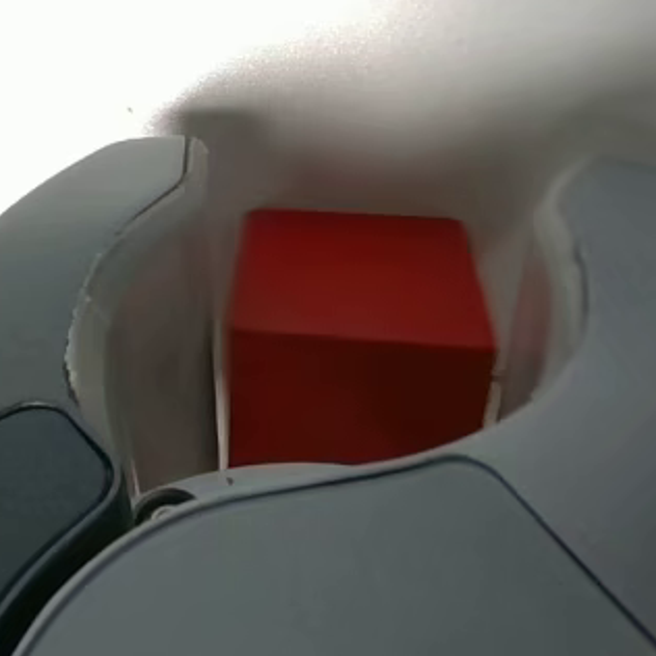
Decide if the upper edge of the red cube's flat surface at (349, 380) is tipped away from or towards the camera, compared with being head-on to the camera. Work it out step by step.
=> Normal (right, down, forward): [0.00, 0.48, -0.88]
Result: Towards
